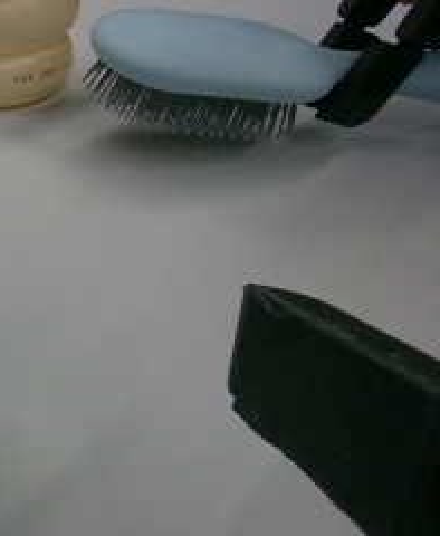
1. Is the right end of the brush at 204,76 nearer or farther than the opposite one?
farther
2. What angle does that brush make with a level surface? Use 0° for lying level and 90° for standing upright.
9°
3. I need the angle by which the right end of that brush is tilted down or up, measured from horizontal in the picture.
10° down
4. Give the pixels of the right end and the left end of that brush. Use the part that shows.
340,99 and 88,57
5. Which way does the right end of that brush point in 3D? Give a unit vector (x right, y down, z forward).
[0.85, 0.14, 0.51]
